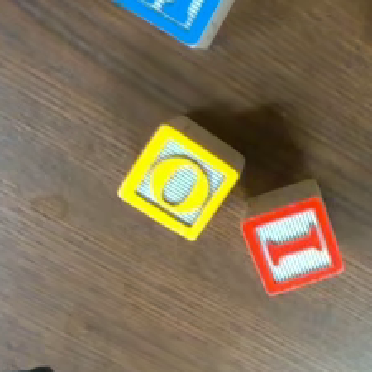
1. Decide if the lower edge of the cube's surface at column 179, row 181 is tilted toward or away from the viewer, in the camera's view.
away from the viewer
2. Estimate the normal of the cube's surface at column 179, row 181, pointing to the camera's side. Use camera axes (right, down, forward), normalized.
[-0.18, 0.22, -0.96]
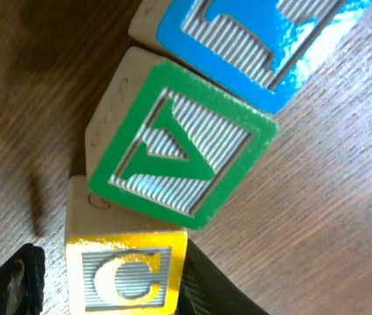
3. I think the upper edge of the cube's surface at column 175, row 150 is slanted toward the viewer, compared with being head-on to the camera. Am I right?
yes
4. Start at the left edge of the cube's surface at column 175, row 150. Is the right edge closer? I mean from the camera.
no
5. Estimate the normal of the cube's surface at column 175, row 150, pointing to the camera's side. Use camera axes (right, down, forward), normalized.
[0.31, 0.42, -0.85]
